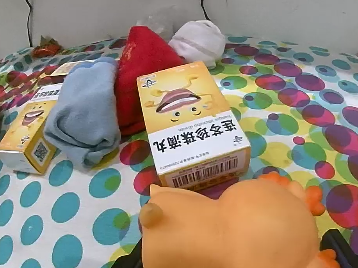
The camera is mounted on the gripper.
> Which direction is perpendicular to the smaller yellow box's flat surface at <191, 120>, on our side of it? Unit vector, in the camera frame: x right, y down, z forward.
[-0.15, -0.63, -0.76]
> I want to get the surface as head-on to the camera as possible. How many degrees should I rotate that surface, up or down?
turn it 43° down
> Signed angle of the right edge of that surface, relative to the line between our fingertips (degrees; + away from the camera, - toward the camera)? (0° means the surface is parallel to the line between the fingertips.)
4
